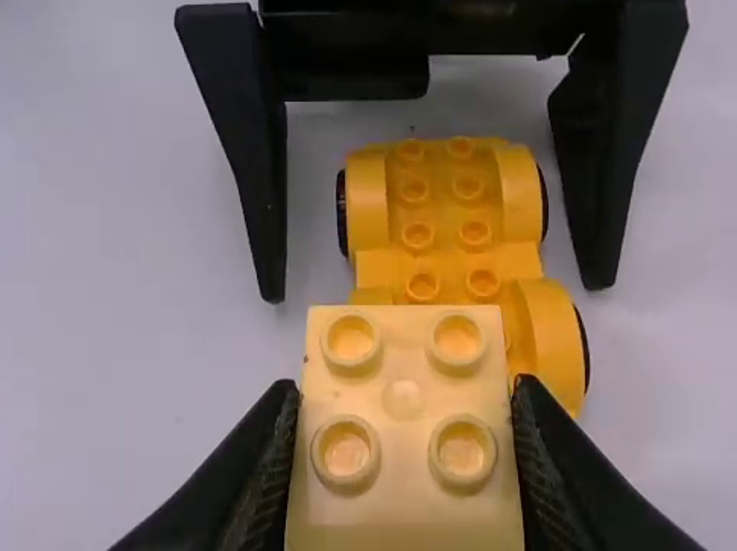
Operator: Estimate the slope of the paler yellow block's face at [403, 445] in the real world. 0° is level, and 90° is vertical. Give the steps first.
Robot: Normal (right, down, forward): x=-0.07, y=-0.49, z=-0.87
Up: x=-0.05, y=-0.50, z=-0.86
Result: 1 degree
